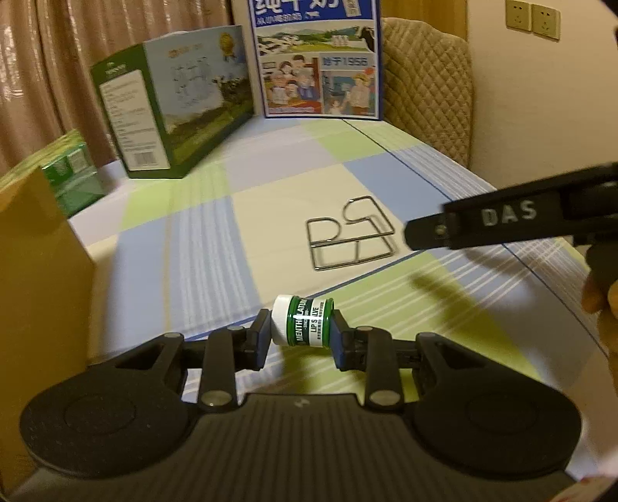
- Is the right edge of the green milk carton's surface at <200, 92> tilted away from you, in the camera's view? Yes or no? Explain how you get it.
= Normal (right, down, forward): (0.96, 0.13, -0.24)
Result: Yes
